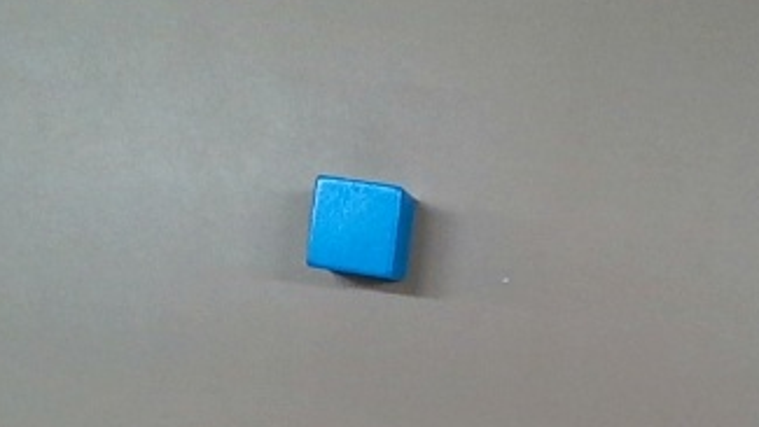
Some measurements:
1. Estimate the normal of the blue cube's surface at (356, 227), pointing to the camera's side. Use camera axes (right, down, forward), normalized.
x=-0.15, y=-0.09, z=-0.98
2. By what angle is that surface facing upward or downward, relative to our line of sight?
4° up
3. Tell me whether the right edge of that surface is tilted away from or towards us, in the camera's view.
Towards
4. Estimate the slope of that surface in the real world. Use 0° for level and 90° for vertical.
1°
